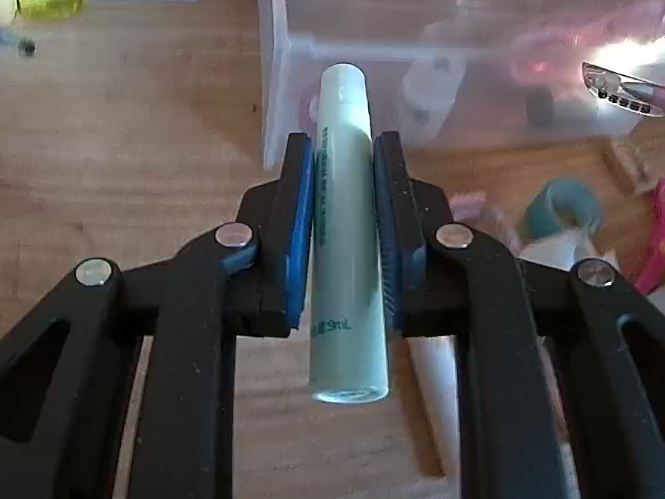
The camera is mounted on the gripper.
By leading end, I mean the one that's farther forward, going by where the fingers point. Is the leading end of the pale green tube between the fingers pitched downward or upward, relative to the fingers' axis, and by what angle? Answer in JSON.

{"direction": "up", "degrees": 18}

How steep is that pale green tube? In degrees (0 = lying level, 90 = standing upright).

3 degrees.

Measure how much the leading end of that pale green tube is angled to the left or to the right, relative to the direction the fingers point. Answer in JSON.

{"direction": "none", "degrees": 0}

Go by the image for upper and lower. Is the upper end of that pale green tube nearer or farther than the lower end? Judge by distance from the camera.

Farther.

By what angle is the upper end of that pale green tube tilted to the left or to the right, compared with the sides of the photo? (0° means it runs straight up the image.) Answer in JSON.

{"direction": "left", "degrees": 1}

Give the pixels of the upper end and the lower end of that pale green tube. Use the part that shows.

<343, 64> and <347, 403>

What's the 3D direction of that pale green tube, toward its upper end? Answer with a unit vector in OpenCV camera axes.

(0.01, -0.87, 0.49)

